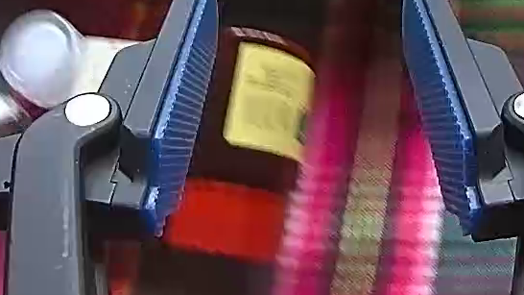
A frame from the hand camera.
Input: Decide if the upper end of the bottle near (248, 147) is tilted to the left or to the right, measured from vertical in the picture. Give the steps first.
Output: Ends: upper (276, 34); lower (221, 259)
Result: right
